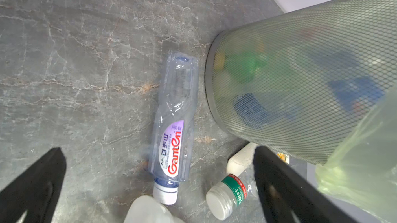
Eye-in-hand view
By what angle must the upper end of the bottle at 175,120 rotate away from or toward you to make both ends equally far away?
turn it 2 degrees toward me
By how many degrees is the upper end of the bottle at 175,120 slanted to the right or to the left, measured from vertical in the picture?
7 degrees to the right
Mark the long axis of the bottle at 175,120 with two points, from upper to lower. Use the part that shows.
183,53 and 165,204
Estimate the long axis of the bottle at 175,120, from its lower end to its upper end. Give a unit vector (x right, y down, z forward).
[0.12, -0.99, 0.09]
